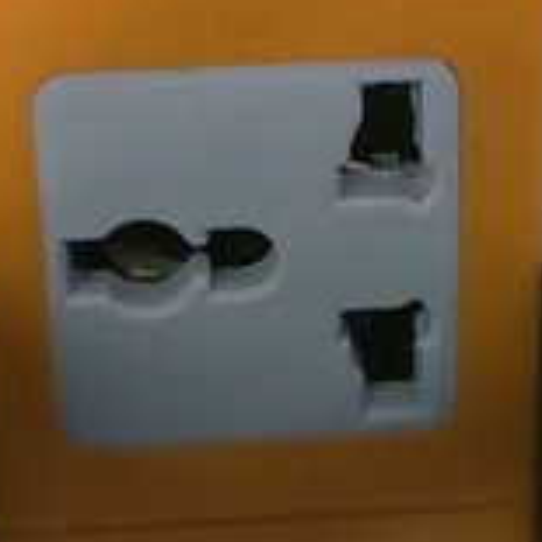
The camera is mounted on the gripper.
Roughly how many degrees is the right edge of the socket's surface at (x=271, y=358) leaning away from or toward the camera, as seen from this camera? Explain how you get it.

Normal (right, down, forward): (0.04, 0.41, -0.91)
Result: away by 3 degrees

